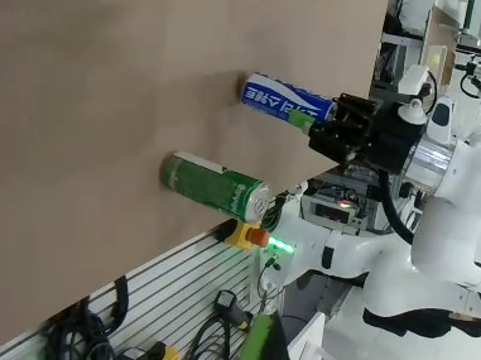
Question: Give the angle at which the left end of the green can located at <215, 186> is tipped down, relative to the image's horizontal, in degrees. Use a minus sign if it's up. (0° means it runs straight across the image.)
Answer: -23

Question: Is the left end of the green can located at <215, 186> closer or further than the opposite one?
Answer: Further.

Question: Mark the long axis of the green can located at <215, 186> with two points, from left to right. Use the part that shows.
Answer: <163, 164> and <267, 208>

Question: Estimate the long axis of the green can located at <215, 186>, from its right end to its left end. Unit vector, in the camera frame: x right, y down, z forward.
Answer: [-0.81, -0.32, 0.49]

